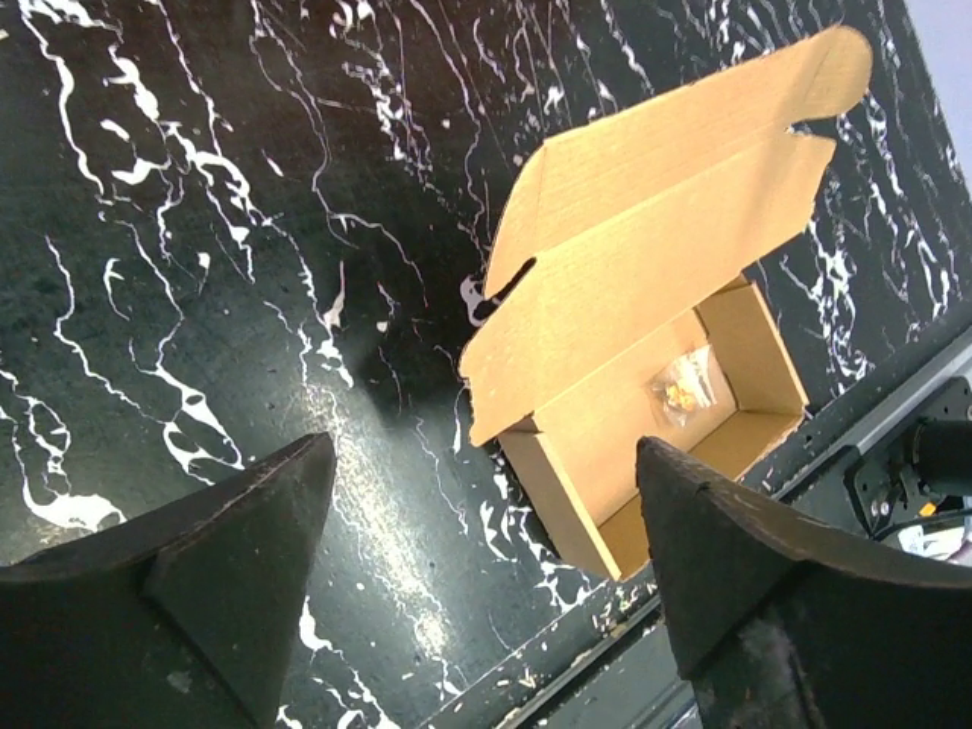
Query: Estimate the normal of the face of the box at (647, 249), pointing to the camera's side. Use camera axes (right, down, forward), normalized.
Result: (0.63, 0.54, -0.56)
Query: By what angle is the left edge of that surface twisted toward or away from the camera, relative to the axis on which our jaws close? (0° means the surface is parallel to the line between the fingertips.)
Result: toward by 39 degrees
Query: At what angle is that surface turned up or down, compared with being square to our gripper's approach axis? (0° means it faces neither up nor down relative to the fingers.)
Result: up by 5 degrees
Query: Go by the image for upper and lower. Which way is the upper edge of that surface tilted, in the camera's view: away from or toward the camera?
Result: toward
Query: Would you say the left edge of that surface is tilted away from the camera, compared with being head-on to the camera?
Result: no
